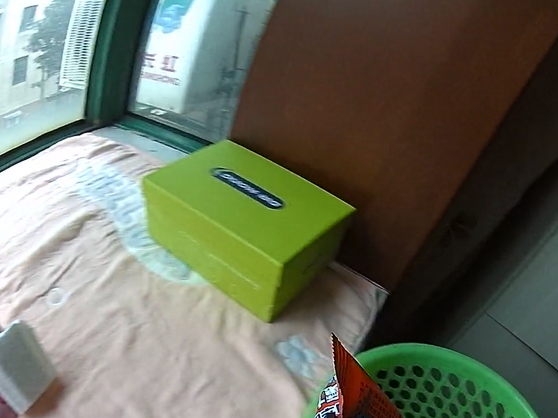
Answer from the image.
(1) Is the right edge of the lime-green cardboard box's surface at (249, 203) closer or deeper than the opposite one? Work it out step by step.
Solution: Normal (right, down, forward): [0.17, -0.79, -0.58]
Result: Deeper.
